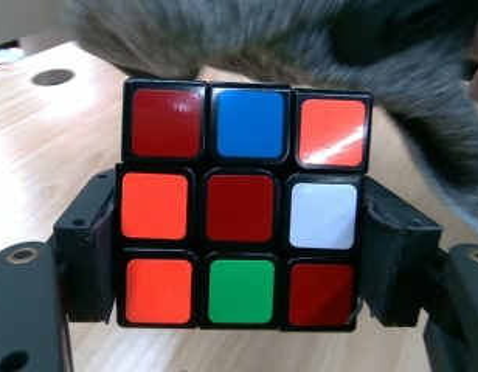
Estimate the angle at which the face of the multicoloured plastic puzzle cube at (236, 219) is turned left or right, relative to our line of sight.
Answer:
Right by 4 deg
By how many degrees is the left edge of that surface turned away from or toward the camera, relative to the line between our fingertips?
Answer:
Away by 3 deg
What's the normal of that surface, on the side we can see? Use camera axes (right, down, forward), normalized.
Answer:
[0.08, -0.03, -1.00]
